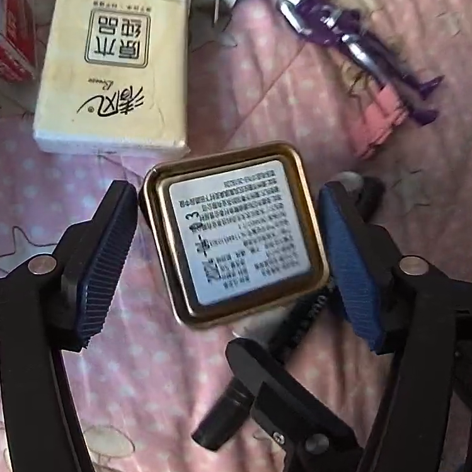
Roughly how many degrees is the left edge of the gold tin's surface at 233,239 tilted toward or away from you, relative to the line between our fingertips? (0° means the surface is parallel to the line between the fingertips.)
15 degrees toward
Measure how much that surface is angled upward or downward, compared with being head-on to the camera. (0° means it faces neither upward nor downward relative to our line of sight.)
0 degrees
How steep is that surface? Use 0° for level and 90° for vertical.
1 degree
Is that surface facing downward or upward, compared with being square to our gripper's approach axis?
up
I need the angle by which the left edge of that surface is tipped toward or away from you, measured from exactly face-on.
17 degrees toward
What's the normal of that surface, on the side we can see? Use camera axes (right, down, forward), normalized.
x=0.30, y=-0.01, z=-0.95
